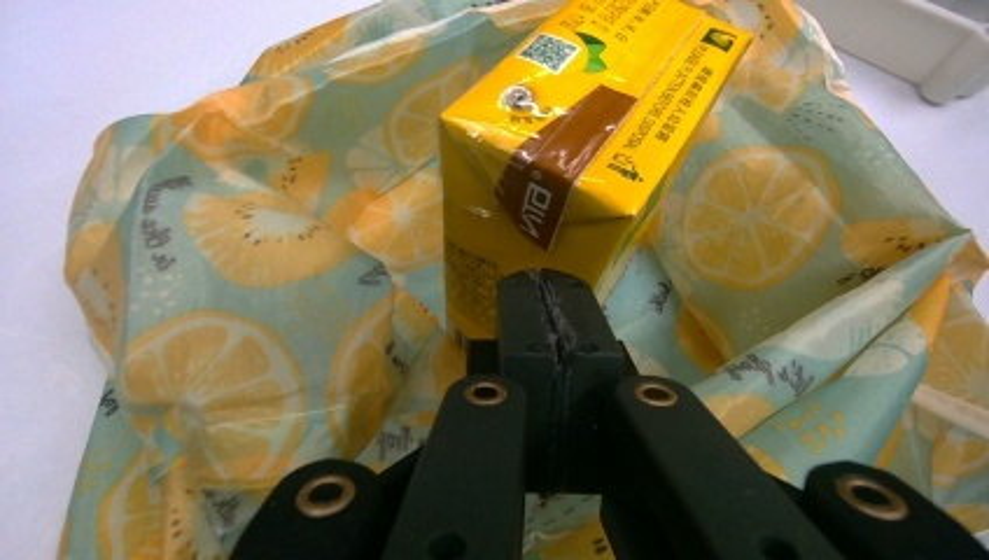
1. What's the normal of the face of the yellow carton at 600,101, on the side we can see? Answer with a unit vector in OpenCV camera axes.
x=0.07, y=-0.45, z=-0.89
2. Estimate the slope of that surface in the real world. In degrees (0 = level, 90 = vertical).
1 degree
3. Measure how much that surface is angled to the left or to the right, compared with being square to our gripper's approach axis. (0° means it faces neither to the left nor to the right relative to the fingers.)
Right by 6 degrees
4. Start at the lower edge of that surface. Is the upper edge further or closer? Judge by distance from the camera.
Further
